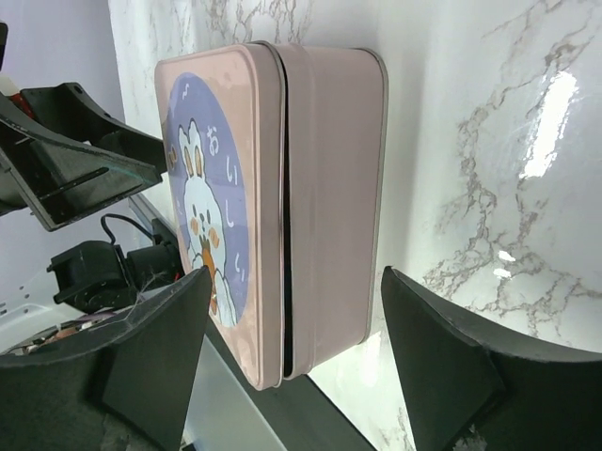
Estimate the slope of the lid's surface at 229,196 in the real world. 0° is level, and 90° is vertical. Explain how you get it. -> Normal (right, down, forward): (-0.85, 0.18, -0.50)
Up: (-0.80, 0.21, -0.55)
Result: 4 degrees
